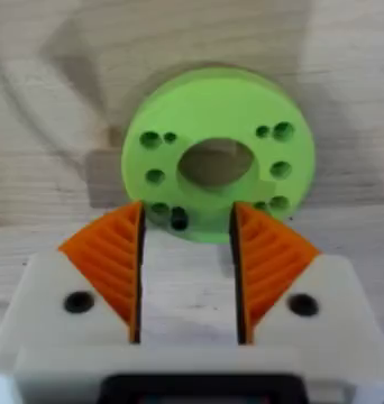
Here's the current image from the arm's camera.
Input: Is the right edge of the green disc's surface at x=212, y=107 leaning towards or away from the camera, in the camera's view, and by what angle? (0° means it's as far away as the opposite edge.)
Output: 3 deg away
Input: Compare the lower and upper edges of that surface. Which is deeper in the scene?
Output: lower
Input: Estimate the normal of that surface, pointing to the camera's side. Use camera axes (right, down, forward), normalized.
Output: x=0.00, y=0.57, z=-0.82
